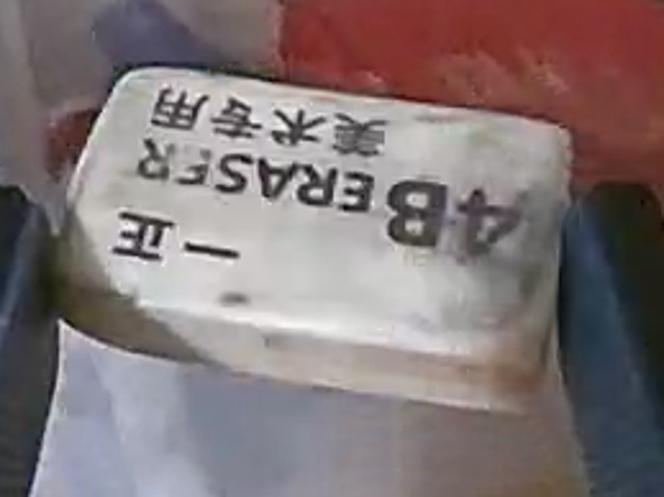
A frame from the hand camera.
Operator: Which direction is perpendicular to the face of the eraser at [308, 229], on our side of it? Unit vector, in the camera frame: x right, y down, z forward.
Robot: x=0.00, y=-0.52, z=-0.85
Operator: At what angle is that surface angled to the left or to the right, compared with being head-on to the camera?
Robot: 1° left
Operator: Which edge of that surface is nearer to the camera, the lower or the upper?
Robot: Lower
